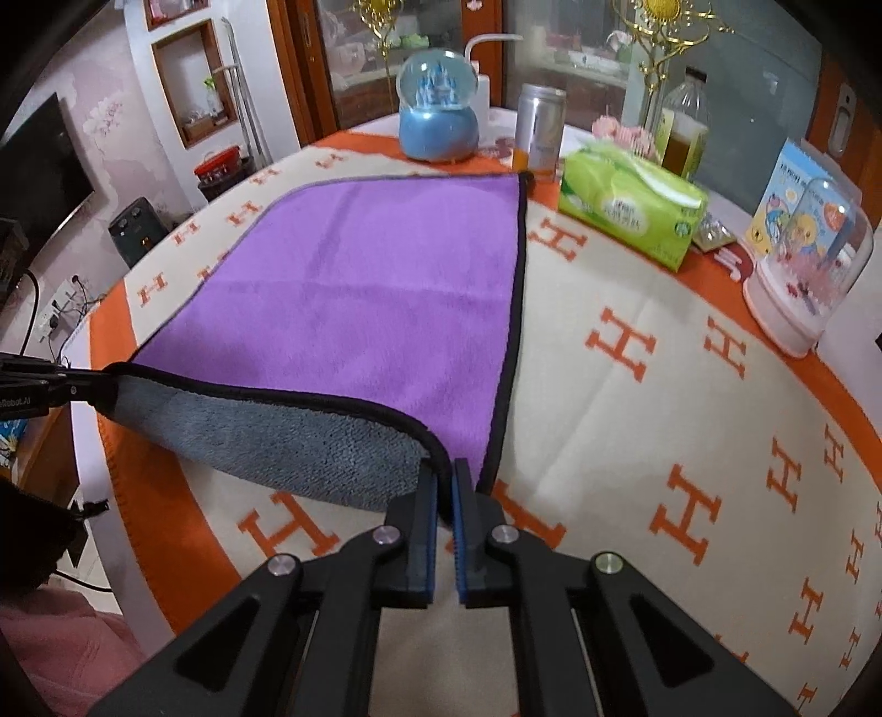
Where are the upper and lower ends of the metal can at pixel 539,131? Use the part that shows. 543,86 and 533,176
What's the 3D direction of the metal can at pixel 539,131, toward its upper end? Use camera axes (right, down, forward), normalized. [-0.01, -0.66, -0.75]
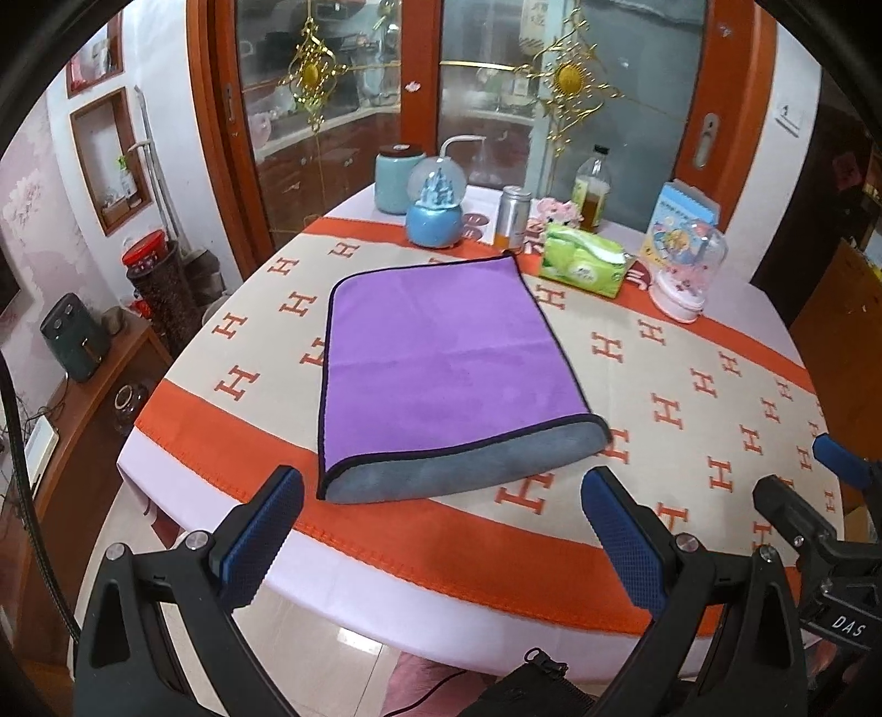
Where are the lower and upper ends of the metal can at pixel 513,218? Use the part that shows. 507,251 and 518,186
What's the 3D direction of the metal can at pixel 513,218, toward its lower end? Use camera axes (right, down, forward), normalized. [-0.06, 0.75, 0.66]
